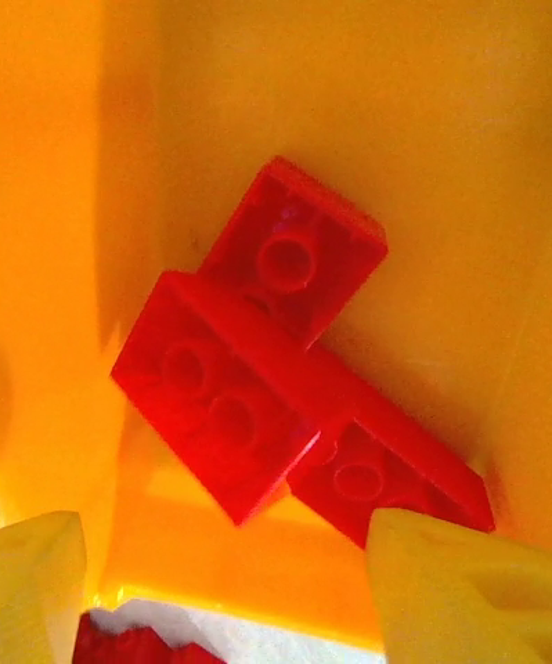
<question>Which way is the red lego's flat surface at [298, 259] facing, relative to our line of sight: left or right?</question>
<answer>left</answer>
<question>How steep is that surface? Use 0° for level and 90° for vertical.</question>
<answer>10 degrees</answer>
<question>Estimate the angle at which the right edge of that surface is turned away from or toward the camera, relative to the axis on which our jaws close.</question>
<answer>22 degrees toward the camera</answer>
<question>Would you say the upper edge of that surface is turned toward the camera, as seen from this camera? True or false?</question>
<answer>true</answer>
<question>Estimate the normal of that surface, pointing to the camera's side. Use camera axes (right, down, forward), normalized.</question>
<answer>[-0.28, 0.32, -0.91]</answer>
